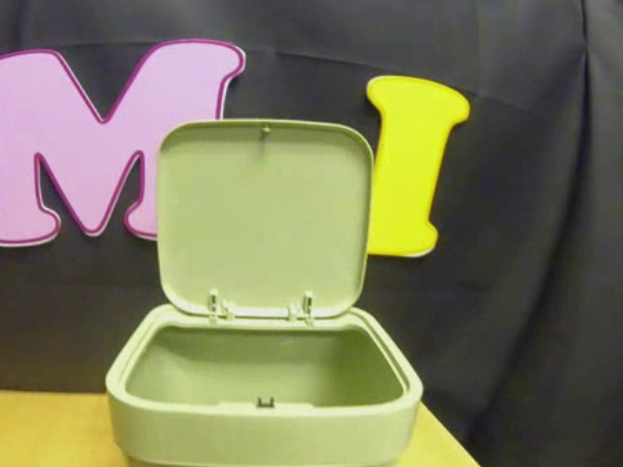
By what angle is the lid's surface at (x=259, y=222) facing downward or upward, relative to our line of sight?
Down by 8 degrees

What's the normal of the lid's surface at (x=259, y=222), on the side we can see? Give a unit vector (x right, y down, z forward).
x=0.14, y=0.17, z=-0.97

